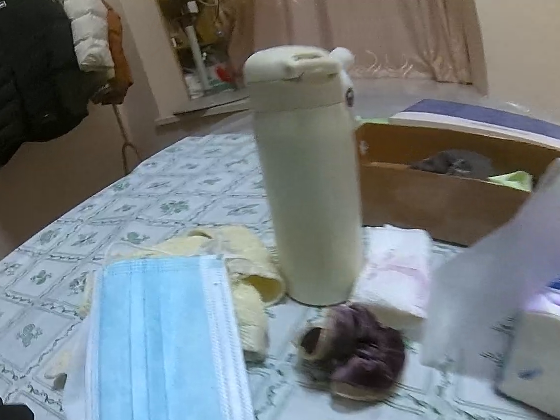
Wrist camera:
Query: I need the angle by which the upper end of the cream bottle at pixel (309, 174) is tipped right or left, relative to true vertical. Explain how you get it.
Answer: Ends: upper (287, 45); lower (320, 307)
Axis, lower to upper (right, down, forward): [-0.12, -0.92, -0.36]
Up: [-0.15, -0.90, -0.41]
Result: 1 degree right
